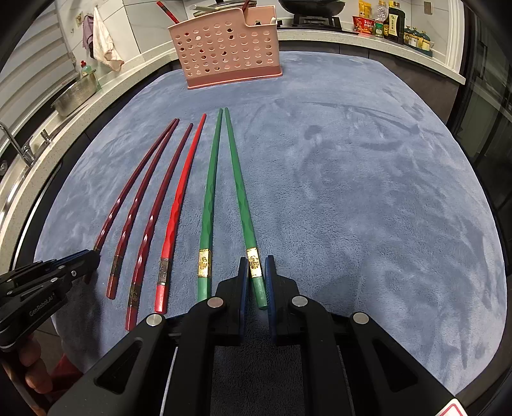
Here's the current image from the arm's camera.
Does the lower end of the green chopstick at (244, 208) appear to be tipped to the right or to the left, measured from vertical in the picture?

Right

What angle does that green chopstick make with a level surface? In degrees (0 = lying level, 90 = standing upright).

0°

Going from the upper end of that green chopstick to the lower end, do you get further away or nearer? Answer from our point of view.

Nearer

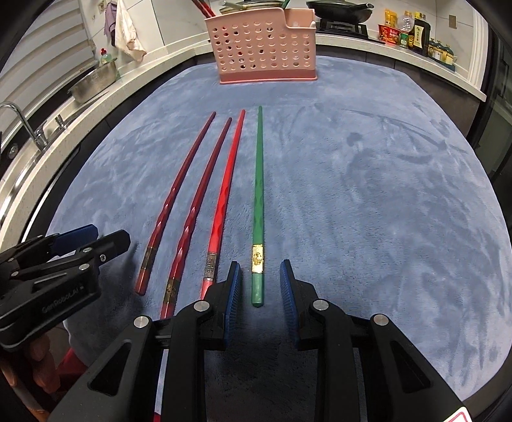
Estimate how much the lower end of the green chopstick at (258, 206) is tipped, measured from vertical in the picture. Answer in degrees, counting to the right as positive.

-1

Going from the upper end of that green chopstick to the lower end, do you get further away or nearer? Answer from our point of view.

Nearer

